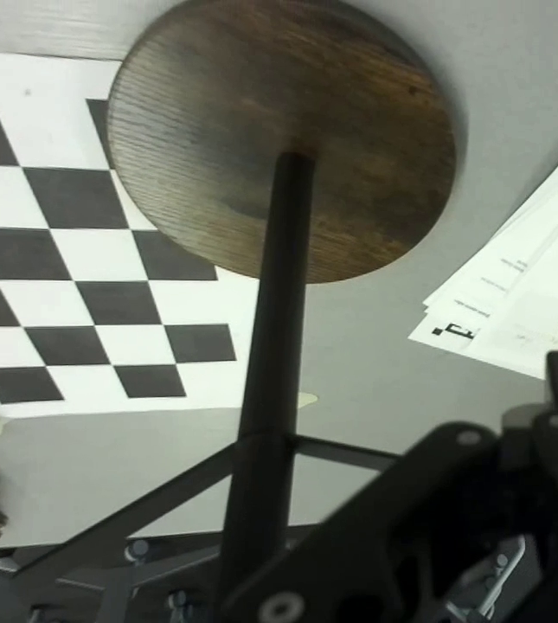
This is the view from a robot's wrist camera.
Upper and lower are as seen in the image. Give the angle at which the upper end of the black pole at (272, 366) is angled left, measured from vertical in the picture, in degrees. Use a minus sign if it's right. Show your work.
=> Ends: upper (295, 153); lower (246, 596)
Result: -6
